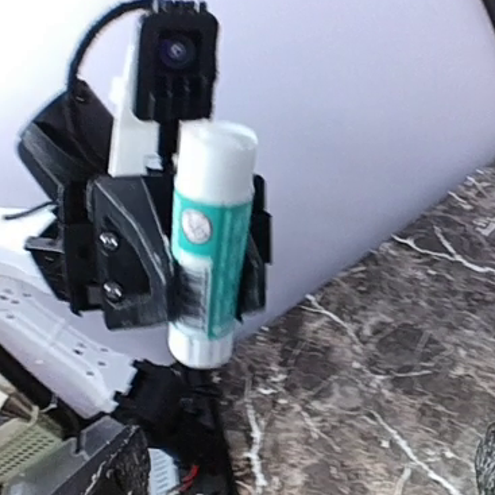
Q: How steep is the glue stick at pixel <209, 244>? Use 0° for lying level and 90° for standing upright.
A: 53°
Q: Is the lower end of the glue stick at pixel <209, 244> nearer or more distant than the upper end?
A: More distant
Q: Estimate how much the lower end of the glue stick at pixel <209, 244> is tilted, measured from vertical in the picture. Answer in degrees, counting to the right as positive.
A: -3
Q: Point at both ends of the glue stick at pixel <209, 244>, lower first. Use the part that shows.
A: <206, 368> and <218, 121>
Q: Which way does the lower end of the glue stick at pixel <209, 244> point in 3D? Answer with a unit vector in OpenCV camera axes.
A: [-0.08, 0.88, 0.46]
